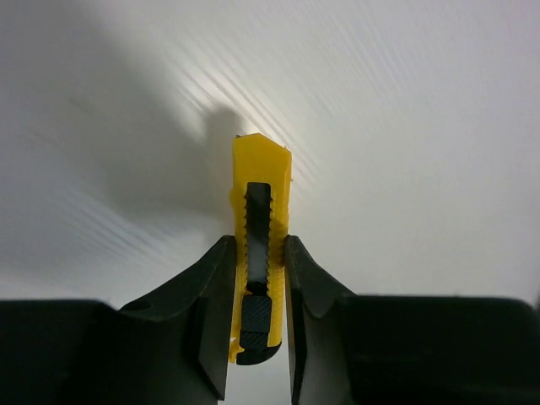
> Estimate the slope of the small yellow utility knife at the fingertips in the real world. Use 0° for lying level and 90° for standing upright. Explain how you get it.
Ends: upper (265,133); lower (256,365)
Axis, lower to upper (right, down, forward): (0.04, -0.94, -0.34)
Up: (0.39, 0.43, -0.82)
Result: 6°
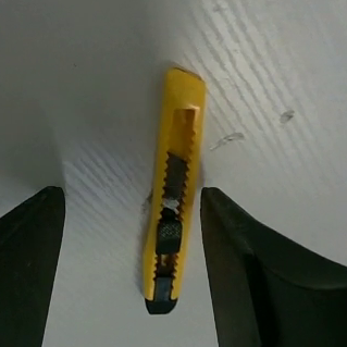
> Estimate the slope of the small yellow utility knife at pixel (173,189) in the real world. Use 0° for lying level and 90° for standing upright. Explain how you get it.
Ends: lower (157,314); upper (189,70)
Axis, upper to lower (right, down, forward): (-0.11, 0.87, 0.48)
Up: (0.14, 0.53, -0.83)
Result: 3°
